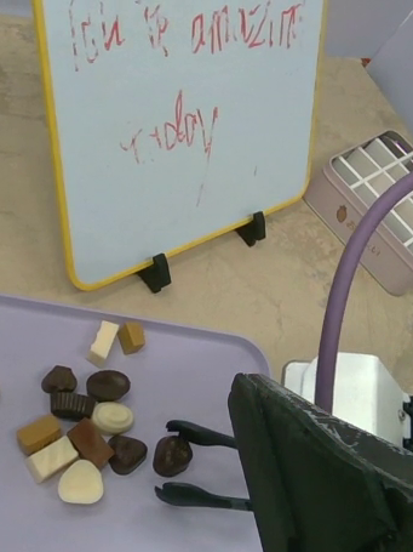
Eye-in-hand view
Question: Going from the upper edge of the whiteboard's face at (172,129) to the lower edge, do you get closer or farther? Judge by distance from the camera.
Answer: farther

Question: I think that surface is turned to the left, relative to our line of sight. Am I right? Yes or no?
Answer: no

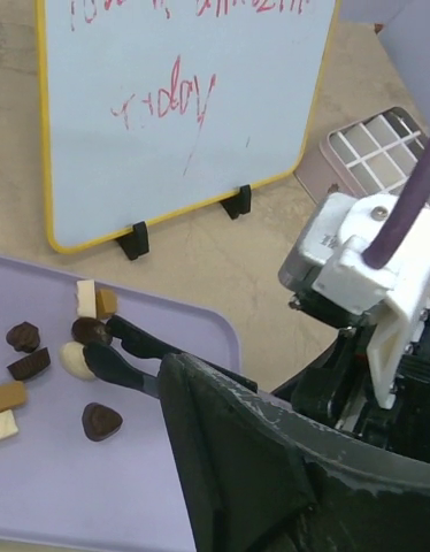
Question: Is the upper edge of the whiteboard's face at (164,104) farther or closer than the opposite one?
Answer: closer

